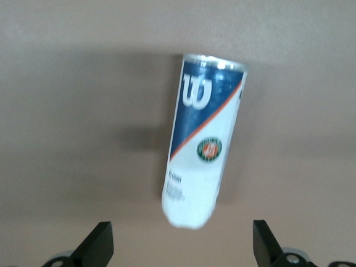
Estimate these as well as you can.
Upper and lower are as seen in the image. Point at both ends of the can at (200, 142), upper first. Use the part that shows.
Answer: (214, 56) and (186, 228)
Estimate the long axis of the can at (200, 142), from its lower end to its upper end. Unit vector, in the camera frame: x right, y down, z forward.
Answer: x=0.11, y=-0.94, z=-0.33
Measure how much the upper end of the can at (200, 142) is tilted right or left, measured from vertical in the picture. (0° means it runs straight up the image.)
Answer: right by 9 deg
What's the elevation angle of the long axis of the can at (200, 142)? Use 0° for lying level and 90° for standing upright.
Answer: 1 deg
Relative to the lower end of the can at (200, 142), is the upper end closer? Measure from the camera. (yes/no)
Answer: yes
